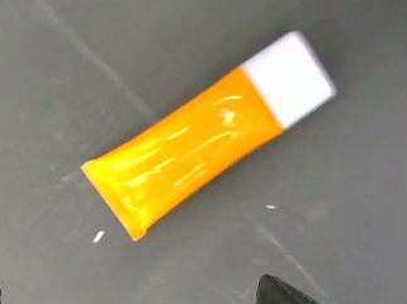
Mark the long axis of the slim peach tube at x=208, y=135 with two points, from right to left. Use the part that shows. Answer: x=318, y=57 and x=108, y=206
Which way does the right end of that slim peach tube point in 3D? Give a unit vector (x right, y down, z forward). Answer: (0.81, -0.57, -0.13)
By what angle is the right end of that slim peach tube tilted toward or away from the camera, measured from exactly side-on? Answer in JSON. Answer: {"direction": "toward", "degrees": 6}
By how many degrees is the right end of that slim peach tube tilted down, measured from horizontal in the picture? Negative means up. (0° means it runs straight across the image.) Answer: -35
